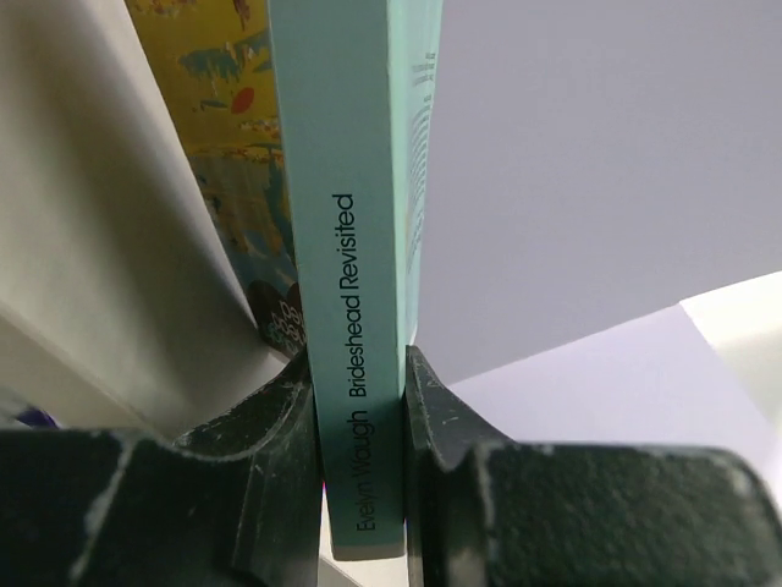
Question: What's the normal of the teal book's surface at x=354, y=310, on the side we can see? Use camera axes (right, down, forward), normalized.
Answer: (0.04, 0.44, -0.90)

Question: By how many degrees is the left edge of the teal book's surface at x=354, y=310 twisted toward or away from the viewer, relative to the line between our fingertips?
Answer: toward the viewer by 3°

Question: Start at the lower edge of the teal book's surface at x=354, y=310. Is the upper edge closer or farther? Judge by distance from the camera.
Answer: closer

